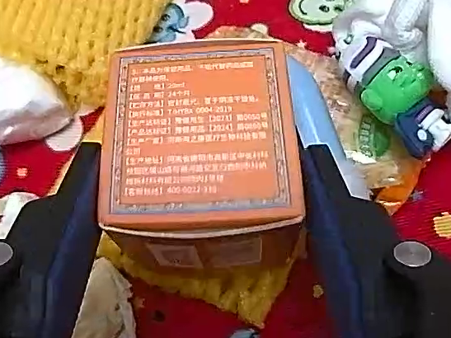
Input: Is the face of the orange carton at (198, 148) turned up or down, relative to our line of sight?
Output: up
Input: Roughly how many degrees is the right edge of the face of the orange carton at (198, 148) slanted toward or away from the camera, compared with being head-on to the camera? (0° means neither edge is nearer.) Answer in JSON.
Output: {"direction": "toward", "degrees": 7}
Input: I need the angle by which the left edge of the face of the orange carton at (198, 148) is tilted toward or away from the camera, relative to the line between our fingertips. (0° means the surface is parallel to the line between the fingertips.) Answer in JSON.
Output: {"direction": "away", "degrees": 6}
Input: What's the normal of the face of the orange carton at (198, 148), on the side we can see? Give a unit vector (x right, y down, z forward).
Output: x=-0.06, y=-0.37, z=-0.93
